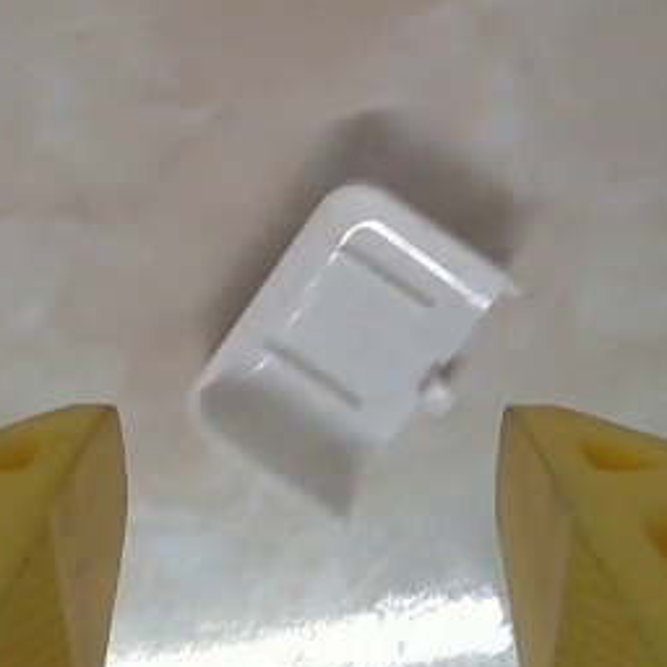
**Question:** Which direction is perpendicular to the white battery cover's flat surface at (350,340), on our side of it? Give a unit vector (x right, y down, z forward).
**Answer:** [-0.06, 0.34, -0.94]

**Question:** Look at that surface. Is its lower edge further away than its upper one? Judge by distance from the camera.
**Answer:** Yes

